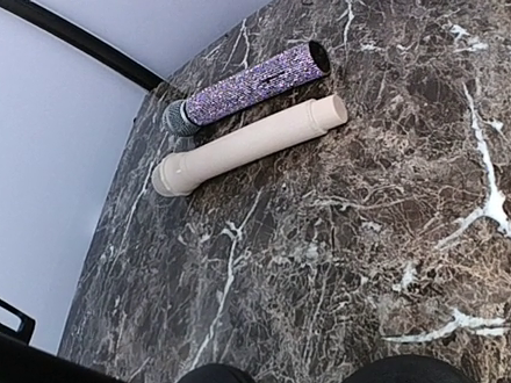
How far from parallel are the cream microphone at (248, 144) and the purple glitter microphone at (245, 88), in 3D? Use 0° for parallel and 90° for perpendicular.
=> 6 degrees.
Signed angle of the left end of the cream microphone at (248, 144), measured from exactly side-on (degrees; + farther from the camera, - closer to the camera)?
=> 38
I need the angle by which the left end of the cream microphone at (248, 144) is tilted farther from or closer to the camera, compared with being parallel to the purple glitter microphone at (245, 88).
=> 6 degrees closer.
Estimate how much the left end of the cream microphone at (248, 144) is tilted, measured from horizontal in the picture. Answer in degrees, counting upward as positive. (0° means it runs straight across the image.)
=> -23
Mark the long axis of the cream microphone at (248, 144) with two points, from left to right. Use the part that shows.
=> (153, 186) and (344, 105)
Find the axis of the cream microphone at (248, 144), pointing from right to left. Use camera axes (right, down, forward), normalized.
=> (-0.77, 0.25, 0.59)
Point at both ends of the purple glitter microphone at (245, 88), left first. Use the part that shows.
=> (168, 129) and (325, 51)
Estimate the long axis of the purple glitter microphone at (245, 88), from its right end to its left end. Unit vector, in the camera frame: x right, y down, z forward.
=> (-0.72, 0.18, 0.67)
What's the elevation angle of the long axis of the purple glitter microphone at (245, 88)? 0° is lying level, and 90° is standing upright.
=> 1 degree.
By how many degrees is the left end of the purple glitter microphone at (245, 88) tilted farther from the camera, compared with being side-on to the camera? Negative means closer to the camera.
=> 40
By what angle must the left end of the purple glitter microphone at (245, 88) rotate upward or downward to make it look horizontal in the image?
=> Turn it 26 degrees up.
